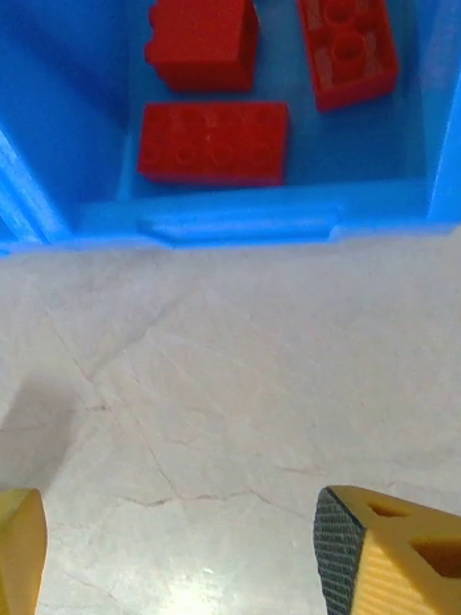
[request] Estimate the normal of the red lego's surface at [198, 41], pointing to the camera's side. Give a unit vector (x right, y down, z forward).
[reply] (-0.20, 0.01, -0.98)
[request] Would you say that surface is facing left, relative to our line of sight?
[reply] Yes.
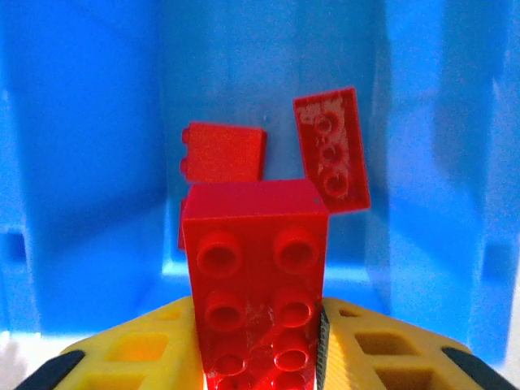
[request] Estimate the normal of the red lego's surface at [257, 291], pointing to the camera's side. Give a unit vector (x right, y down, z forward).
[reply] (0.06, 0.37, -0.93)
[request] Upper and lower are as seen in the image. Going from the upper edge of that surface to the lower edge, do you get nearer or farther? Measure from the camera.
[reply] Farther.
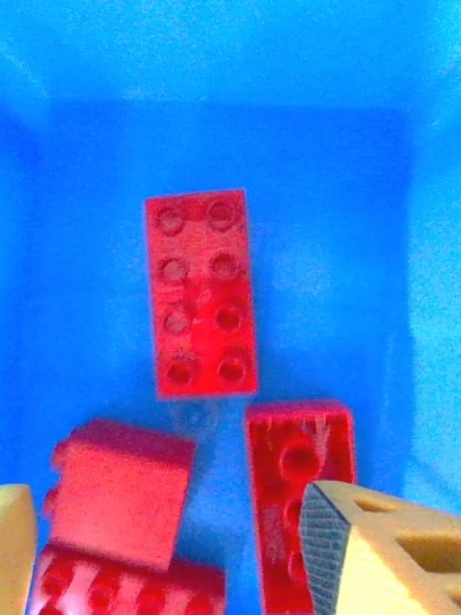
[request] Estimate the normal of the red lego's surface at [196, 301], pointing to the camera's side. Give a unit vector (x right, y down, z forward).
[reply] (0.02, -0.03, -1.00)
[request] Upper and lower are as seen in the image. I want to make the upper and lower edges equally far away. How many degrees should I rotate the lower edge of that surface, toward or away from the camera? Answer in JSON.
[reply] {"turn": "away", "degrees": 3}
